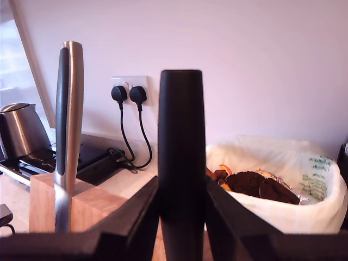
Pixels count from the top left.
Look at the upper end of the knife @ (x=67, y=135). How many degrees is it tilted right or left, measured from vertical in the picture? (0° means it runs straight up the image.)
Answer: Right by 3 degrees
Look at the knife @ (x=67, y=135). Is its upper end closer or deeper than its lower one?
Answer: Closer
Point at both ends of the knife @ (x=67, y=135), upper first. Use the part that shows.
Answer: (x=71, y=41) and (x=63, y=232)
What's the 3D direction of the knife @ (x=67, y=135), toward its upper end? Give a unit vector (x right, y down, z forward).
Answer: [0.11, -0.98, -0.15]
